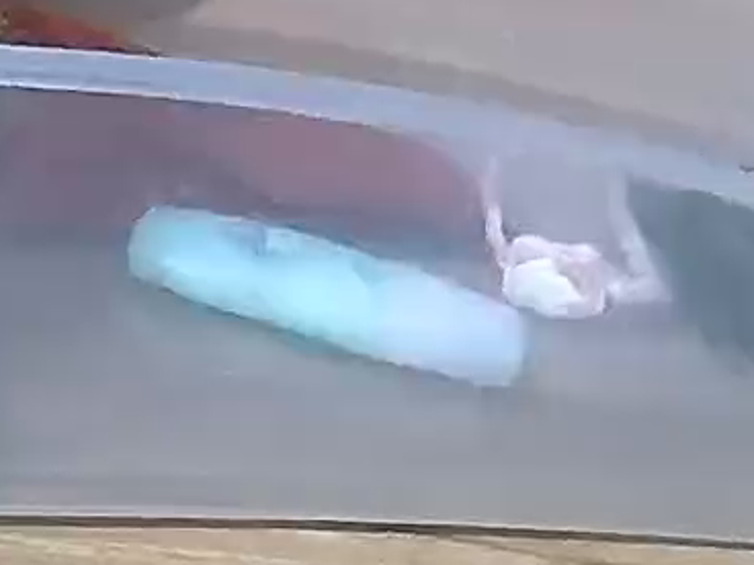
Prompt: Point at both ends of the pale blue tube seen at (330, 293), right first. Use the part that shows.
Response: (524, 363) and (133, 232)

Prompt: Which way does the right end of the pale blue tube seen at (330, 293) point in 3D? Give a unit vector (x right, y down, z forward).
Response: x=0.77, y=0.27, z=0.57

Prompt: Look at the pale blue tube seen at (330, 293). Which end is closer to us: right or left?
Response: The left end

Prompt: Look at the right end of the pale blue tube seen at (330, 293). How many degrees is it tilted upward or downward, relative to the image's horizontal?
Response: Downward by 19°

